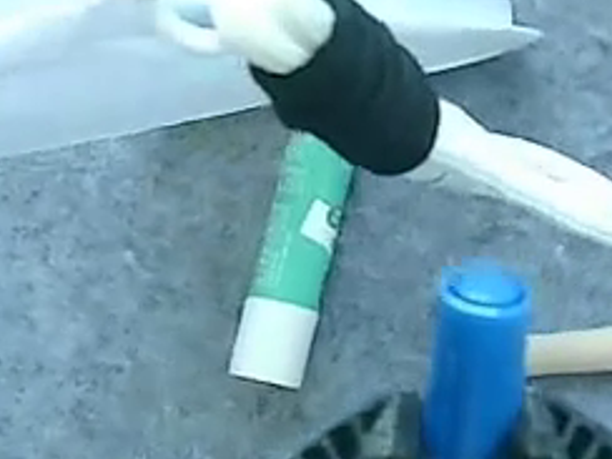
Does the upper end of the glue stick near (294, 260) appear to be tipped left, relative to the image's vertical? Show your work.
Ends: upper (327, 141); lower (260, 383)
Result: nope
